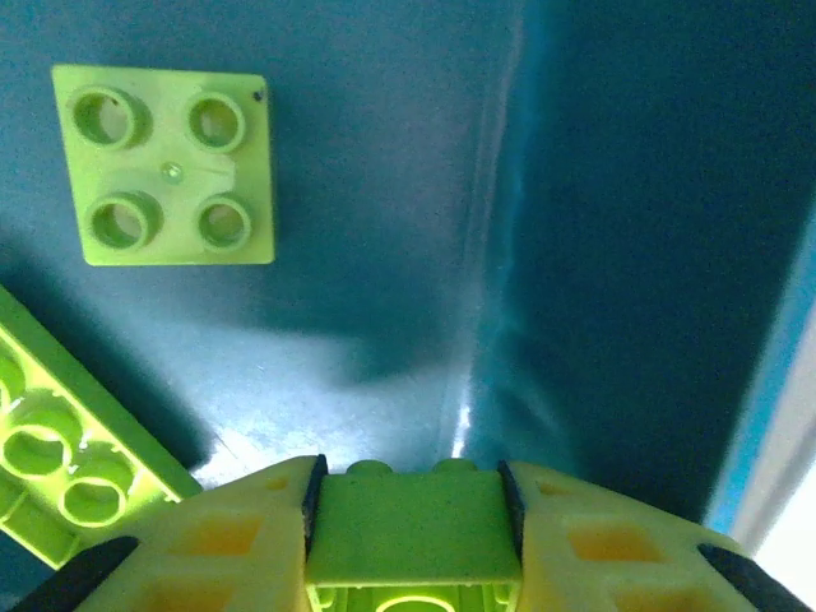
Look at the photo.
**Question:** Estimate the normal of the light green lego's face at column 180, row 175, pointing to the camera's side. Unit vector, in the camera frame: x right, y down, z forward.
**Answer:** (0.19, 0.34, -0.92)

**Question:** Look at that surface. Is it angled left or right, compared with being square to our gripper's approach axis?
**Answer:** right

